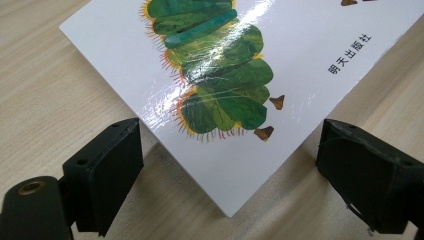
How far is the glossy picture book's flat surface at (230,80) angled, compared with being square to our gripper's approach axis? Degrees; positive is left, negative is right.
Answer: 6
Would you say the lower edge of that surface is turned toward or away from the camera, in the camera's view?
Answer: toward
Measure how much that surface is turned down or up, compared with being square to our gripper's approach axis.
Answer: up by 32°
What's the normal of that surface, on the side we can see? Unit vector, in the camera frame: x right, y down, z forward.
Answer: (-0.08, -0.26, -0.96)
